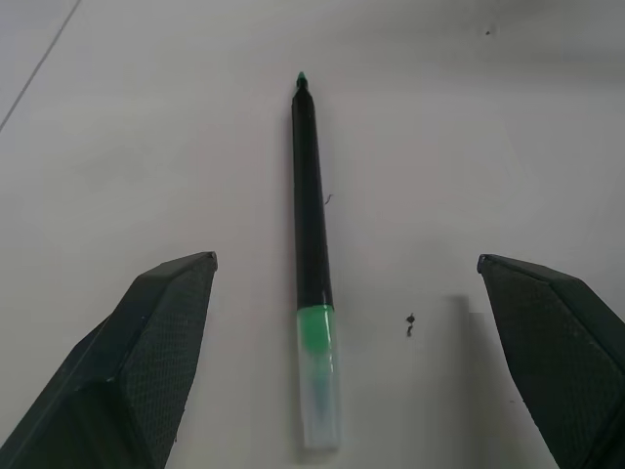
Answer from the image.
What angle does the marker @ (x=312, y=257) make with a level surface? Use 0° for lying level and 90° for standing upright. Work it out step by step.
Ends: lower (x=323, y=450); upper (x=301, y=72)
Axis, upper to lower (right, down, forward): (0.05, 0.87, -0.49)
Up: (-0.12, -0.52, -0.85)
Result: 2 degrees
